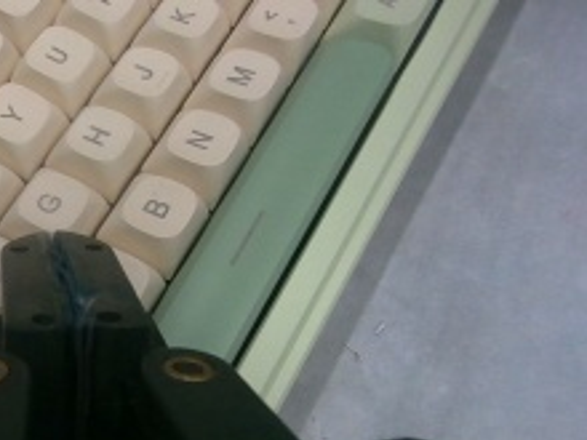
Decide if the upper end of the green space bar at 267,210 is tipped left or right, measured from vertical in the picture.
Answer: right
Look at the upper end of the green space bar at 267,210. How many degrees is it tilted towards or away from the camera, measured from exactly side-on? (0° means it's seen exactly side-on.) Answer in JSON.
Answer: {"direction": "away", "degrees": 36}
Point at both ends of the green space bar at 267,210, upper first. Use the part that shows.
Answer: 368,40 and 183,351
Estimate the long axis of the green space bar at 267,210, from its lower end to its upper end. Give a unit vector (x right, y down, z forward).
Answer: (0.38, -0.74, 0.56)
